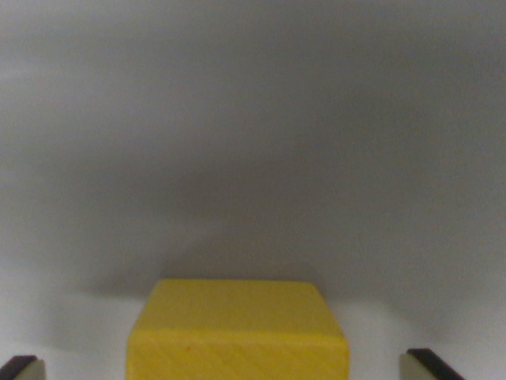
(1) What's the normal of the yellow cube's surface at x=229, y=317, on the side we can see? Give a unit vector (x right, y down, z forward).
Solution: [0.02, -0.99, -0.11]
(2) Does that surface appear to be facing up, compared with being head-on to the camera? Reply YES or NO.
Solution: YES
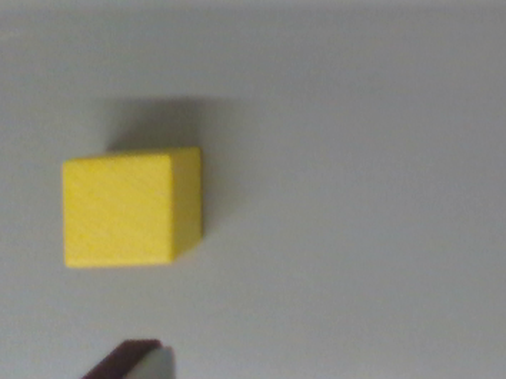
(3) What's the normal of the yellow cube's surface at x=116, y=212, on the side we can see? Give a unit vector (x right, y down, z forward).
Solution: [-0.18, 0.02, -0.98]
